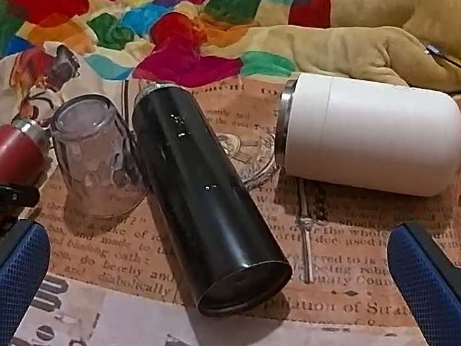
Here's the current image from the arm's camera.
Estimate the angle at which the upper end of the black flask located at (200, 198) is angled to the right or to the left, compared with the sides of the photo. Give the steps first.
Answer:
Ends: upper (148, 88); lower (255, 306)
Result: 26° left
